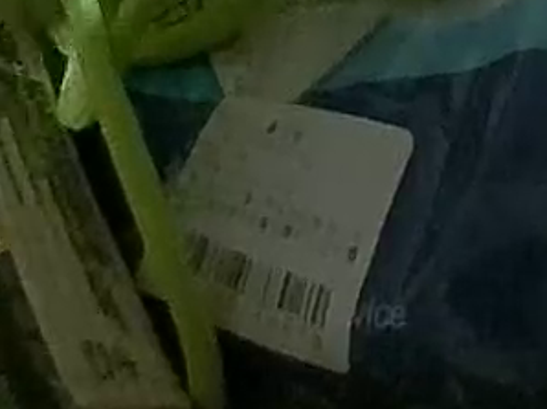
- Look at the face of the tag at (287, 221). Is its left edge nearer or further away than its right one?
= Further away
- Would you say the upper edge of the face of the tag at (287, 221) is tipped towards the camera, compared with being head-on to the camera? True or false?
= False
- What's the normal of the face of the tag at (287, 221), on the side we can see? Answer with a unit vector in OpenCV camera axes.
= [-0.59, -0.29, -0.75]
